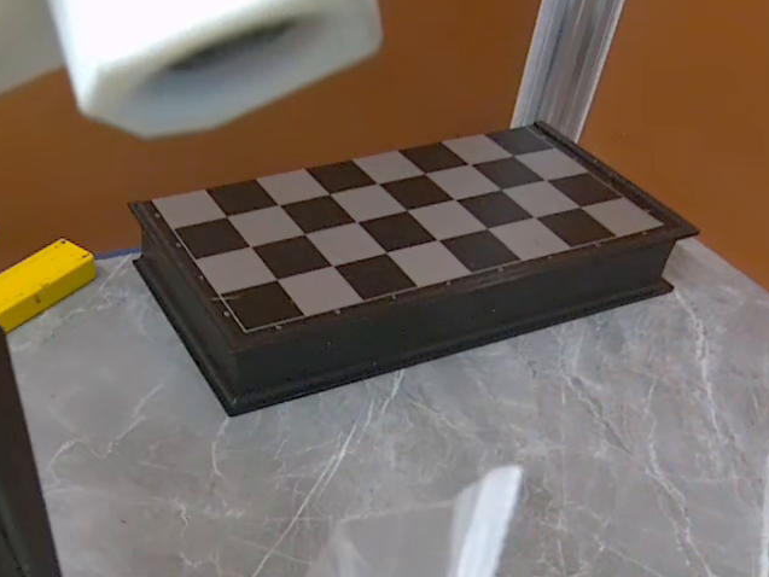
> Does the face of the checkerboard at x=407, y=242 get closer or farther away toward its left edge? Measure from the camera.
closer
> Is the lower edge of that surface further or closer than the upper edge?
closer
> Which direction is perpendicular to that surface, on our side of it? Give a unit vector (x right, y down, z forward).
[0.14, -0.85, -0.51]
